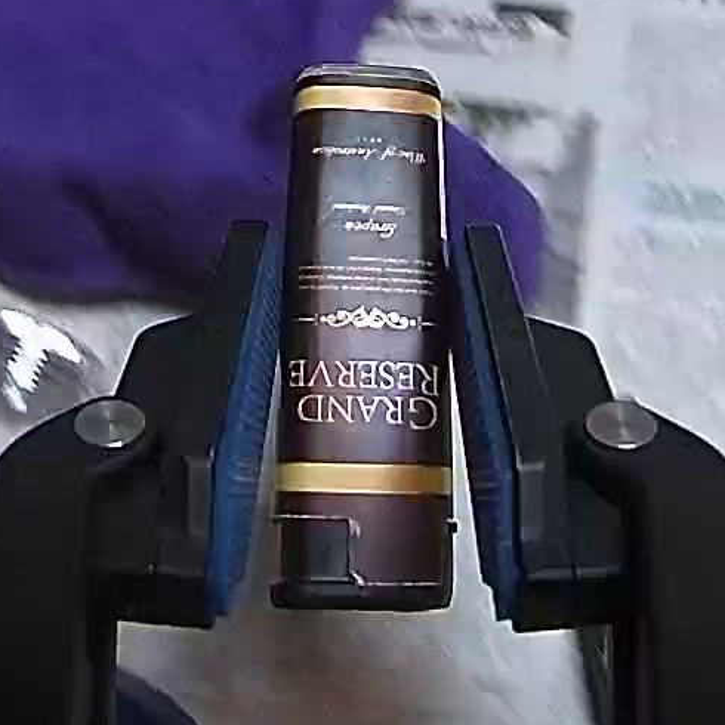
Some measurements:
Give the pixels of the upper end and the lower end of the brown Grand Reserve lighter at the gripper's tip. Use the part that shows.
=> (366, 65) and (370, 610)
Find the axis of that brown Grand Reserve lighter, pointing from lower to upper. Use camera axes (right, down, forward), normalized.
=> [0.00, -0.98, 0.19]
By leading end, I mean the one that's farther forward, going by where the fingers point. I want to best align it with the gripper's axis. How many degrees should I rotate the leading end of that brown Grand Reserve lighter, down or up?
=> Turn it down by 43 degrees
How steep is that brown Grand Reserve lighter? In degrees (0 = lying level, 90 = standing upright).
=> 8 degrees
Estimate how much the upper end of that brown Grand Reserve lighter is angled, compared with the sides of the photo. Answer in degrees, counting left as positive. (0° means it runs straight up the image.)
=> 0
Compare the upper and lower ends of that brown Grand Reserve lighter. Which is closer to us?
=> Lower
